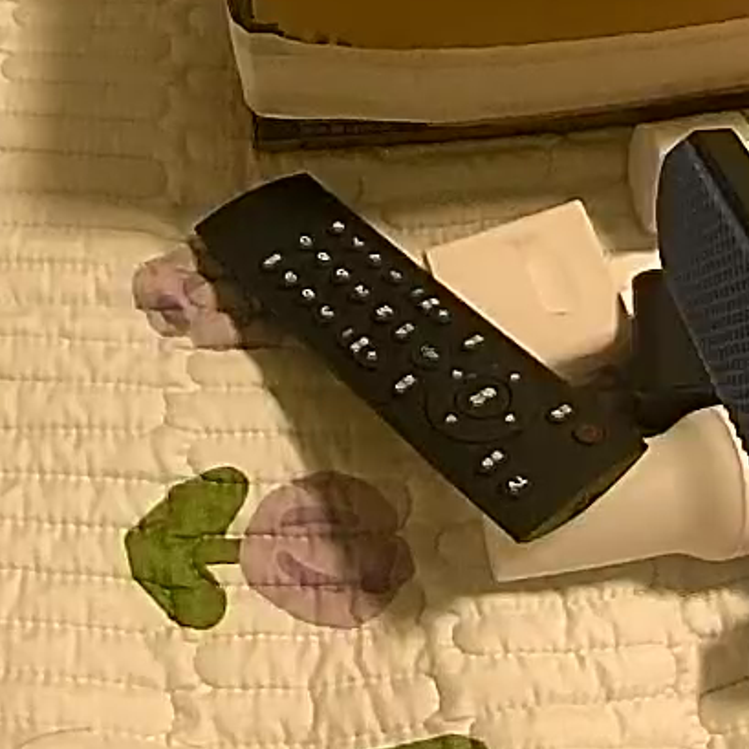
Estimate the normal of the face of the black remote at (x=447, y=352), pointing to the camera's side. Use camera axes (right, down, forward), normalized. (-0.08, -0.64, -0.76)
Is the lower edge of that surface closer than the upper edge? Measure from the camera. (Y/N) Y
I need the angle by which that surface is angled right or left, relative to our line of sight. left by 4°
